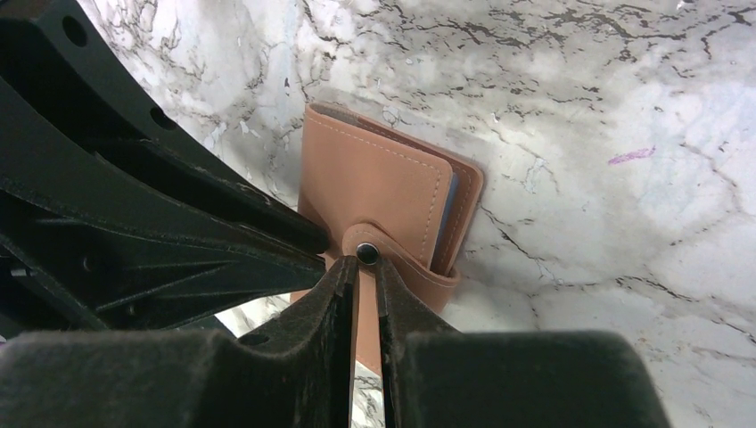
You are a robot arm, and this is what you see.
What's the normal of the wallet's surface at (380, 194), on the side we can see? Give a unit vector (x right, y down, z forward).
[-0.54, 0.31, -0.78]

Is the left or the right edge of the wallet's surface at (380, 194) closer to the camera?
Right

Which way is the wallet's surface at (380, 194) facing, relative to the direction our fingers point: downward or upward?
Up

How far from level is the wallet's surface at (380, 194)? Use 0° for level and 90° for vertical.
5°

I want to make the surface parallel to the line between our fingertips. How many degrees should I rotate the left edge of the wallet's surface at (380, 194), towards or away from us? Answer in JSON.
{"turn": "towards", "degrees": 32}

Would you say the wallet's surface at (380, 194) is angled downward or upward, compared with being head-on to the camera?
Down

